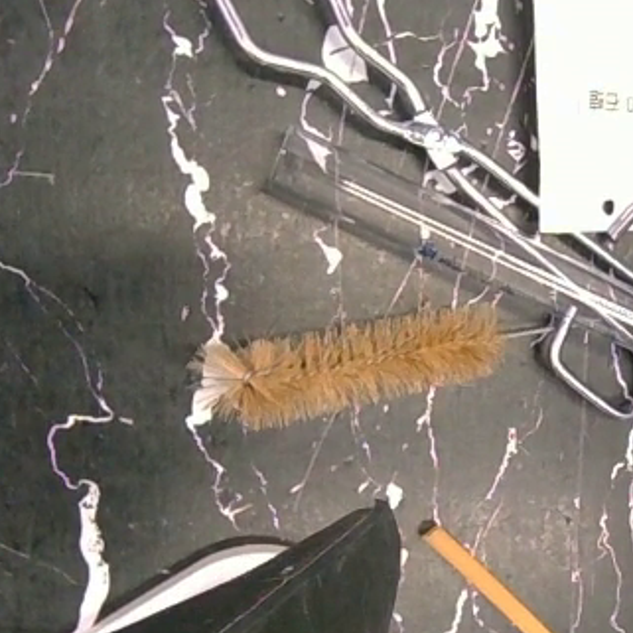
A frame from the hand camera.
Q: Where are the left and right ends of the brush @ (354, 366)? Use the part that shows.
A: (194, 402) and (501, 333)
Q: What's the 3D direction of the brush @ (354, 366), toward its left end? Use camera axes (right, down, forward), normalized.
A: x=-0.95, y=0.20, z=-0.24
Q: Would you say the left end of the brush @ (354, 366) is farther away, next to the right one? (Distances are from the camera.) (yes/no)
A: no
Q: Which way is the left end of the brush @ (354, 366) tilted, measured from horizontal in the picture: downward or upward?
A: downward
